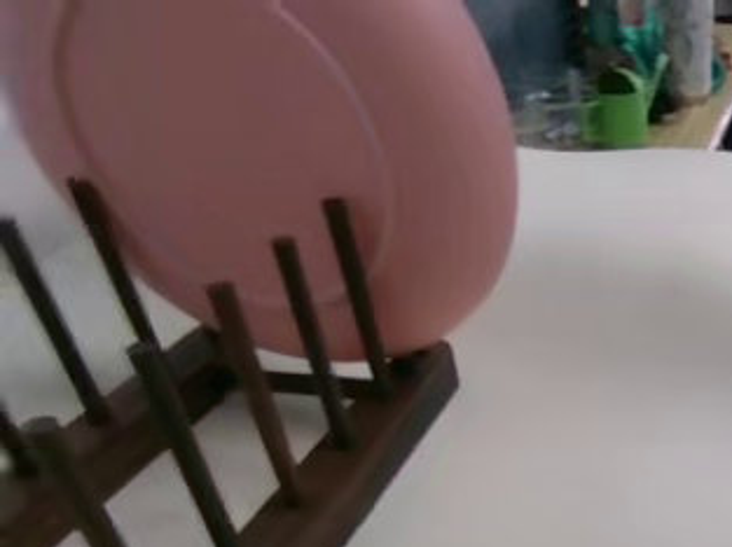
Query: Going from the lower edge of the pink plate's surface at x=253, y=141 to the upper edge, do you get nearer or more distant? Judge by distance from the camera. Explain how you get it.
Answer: Normal (right, down, forward): (-0.45, 0.43, -0.79)
Result: nearer
